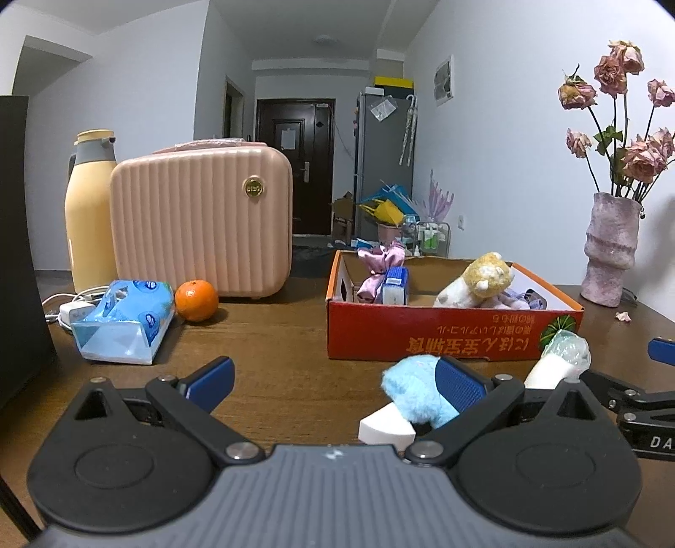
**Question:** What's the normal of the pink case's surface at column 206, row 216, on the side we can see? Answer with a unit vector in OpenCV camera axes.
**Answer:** x=0.08, y=0.30, z=-0.95

